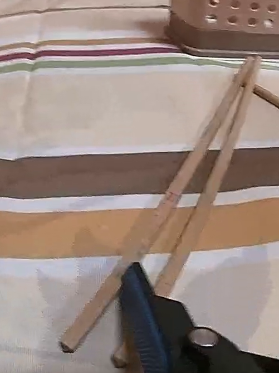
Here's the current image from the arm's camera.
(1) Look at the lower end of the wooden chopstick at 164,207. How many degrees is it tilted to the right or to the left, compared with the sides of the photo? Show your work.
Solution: Ends: lower 61,349; upper 251,56
Result: 33° to the left
